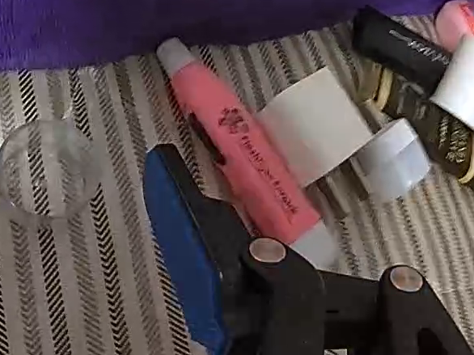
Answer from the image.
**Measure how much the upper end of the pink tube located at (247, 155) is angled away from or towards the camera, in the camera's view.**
3° away from the camera

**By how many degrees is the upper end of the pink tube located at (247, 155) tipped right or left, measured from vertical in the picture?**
34° left

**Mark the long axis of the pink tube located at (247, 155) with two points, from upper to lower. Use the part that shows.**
(166, 41) and (322, 272)

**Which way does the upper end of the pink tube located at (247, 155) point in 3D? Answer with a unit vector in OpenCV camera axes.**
[-0.57, -0.82, 0.03]

